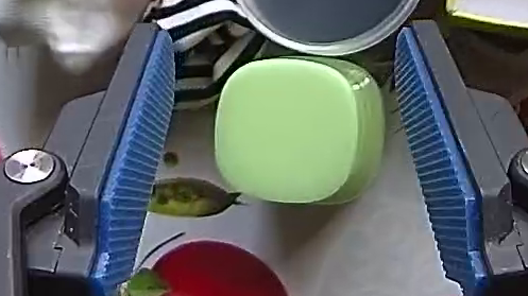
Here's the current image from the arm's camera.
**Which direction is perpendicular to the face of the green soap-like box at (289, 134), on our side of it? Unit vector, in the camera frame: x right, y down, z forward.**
[-0.30, 0.04, -0.95]

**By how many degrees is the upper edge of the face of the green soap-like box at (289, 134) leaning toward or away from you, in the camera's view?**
1° toward

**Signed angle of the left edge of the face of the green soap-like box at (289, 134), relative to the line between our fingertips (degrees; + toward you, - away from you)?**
-16

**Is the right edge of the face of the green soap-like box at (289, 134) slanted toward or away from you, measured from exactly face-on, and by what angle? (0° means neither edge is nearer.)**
15° toward

